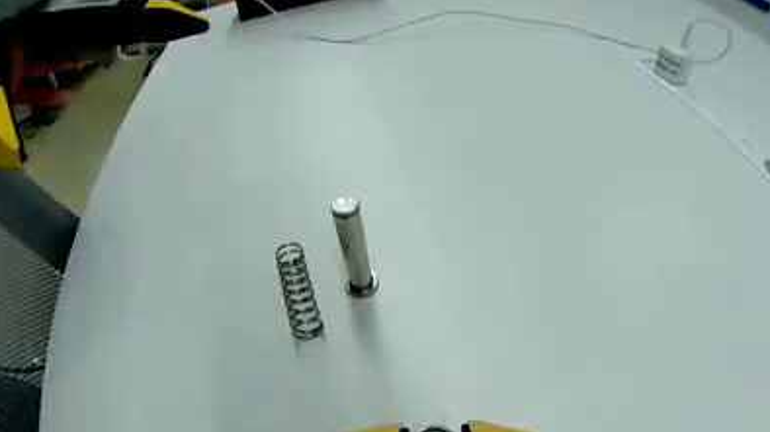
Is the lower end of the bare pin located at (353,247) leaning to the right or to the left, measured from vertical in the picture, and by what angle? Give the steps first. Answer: Ends: lower (365,297); upper (343,197)
Result: right by 13 deg
